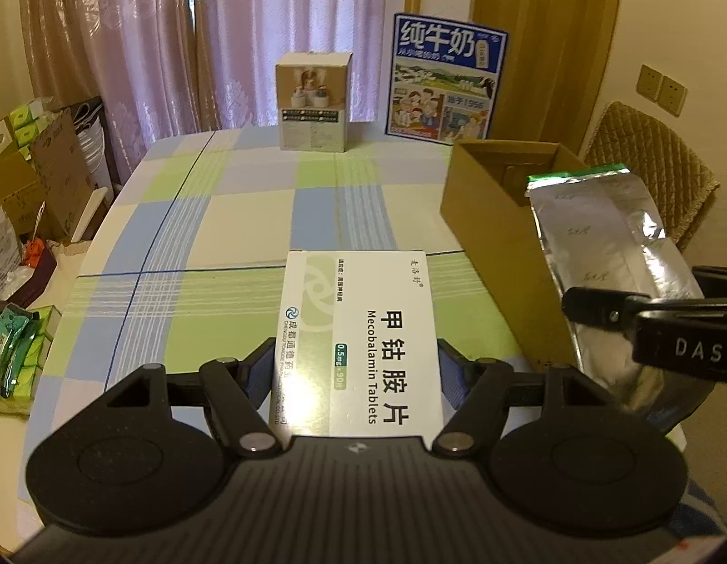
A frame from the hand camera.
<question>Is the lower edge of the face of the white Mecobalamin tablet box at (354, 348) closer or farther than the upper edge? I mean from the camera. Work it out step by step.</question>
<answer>Normal (right, down, forward): [0.03, -0.54, -0.84]
Result: Closer.</answer>
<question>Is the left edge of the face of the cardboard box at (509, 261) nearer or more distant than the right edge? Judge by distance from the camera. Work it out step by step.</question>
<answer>Normal (right, down, forward): [-0.97, 0.18, -0.16]
Result: More distant.</answer>
